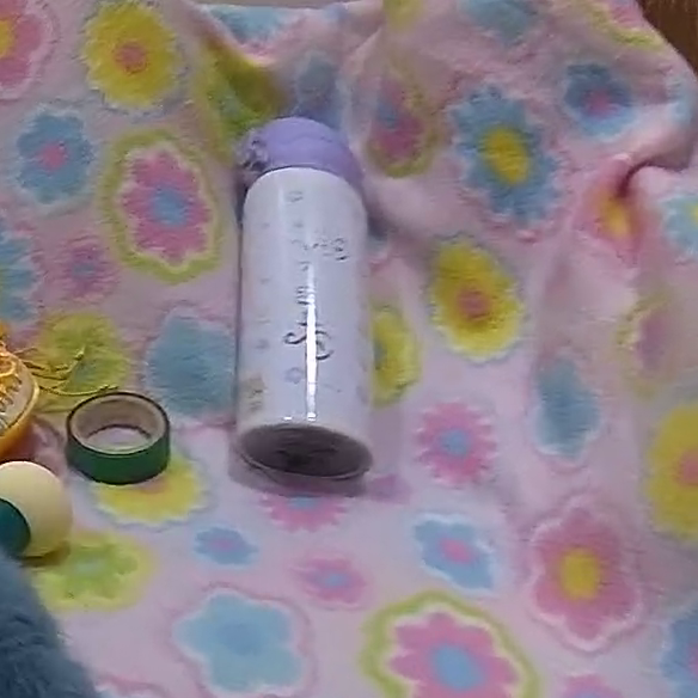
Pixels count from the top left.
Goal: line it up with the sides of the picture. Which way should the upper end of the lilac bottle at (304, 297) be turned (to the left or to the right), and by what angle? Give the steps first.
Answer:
Ends: upper (303, 118); lower (294, 477)
Result: turn it 1° left
